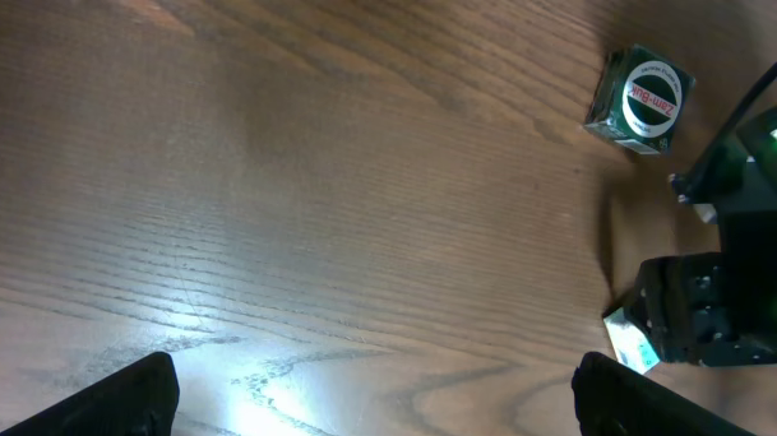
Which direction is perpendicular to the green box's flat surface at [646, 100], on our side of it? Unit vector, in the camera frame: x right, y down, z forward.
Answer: [0.27, 0.11, -0.96]
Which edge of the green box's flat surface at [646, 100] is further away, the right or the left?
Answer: Right
